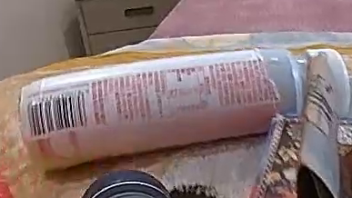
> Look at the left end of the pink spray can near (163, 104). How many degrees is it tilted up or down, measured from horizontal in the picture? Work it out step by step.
Ends: left (22, 133); right (305, 84)
Result: Down by 10 degrees
